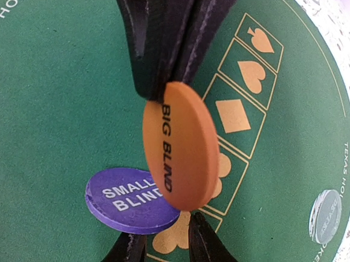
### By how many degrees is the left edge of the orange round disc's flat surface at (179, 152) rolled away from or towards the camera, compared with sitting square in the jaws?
59 degrees away.

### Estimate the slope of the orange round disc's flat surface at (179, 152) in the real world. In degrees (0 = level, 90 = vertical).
80 degrees.

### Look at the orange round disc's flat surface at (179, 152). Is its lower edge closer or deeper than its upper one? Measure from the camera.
Deeper.

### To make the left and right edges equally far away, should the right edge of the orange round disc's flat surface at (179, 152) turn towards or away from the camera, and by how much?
Turn it 57 degrees away from the camera.

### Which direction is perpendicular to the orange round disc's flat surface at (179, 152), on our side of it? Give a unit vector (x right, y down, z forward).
(-0.83, 0.16, -0.53)

